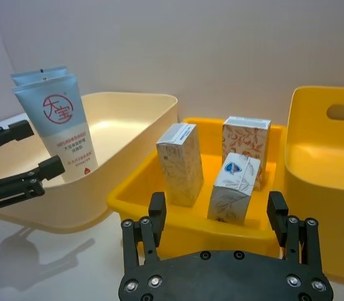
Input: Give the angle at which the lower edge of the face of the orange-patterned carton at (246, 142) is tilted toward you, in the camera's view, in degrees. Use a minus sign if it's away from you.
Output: -24
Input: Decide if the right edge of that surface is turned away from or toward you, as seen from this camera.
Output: Toward.
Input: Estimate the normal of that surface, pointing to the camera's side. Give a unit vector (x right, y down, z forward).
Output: (-0.45, 0.43, -0.78)
